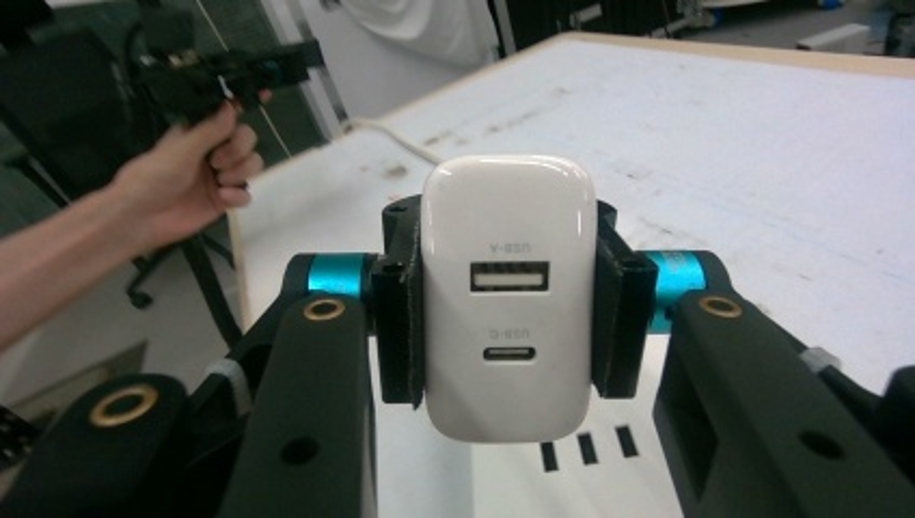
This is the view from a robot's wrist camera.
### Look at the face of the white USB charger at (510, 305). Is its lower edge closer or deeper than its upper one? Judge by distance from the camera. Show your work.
Normal (right, down, forward): [-0.04, 0.12, -0.99]
Result: Deeper

